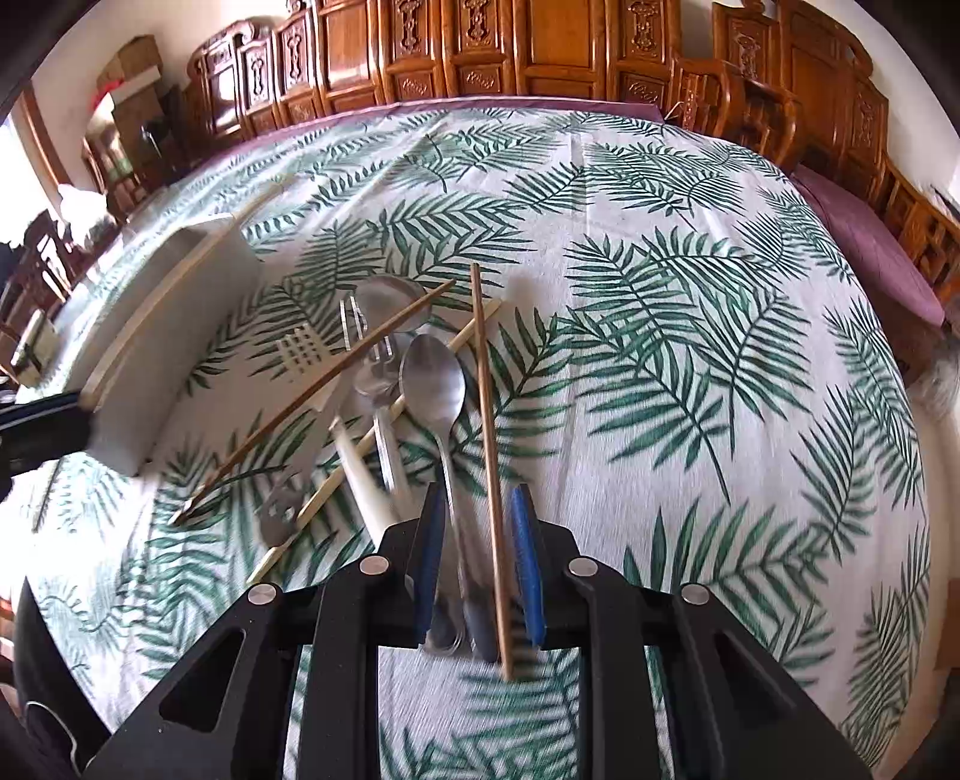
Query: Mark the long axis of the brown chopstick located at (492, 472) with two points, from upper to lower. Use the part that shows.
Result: (474, 262) and (507, 680)
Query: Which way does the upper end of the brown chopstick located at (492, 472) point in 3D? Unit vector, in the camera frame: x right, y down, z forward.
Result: x=-0.07, y=-0.86, z=0.51
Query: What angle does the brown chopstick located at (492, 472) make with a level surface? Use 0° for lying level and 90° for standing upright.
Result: 1°
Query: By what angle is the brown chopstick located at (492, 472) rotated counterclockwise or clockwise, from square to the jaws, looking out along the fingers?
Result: Counterclockwise by 5°
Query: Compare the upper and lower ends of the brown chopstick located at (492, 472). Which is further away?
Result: The upper end
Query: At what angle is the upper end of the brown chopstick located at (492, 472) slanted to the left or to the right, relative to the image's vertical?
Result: To the left by 5°
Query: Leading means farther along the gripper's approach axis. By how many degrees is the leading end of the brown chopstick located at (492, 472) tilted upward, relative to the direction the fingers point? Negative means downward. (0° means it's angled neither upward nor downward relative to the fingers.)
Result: 47
